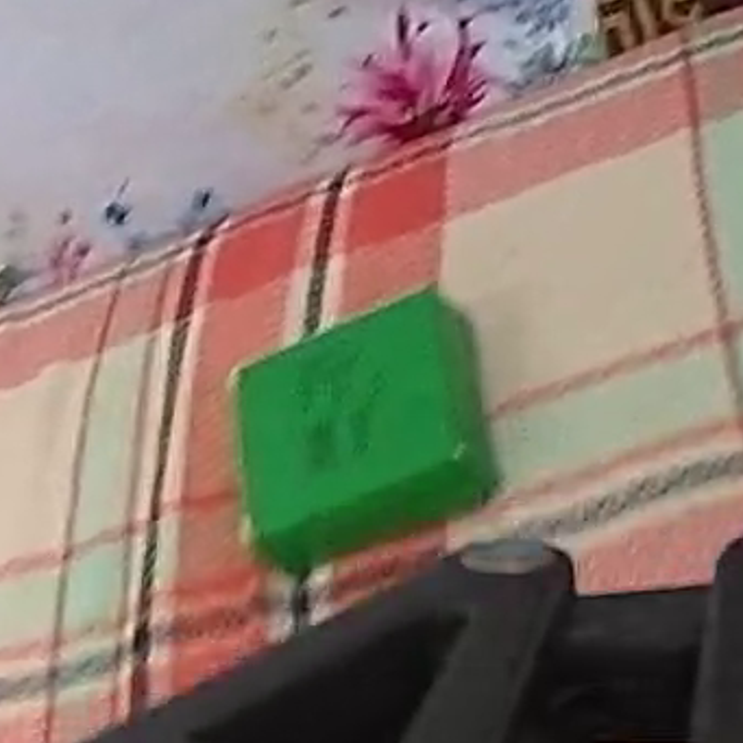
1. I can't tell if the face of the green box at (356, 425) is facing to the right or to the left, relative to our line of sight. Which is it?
to the left
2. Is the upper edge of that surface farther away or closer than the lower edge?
farther away
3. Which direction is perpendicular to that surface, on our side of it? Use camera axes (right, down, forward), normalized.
x=-0.43, y=-0.63, z=-0.65
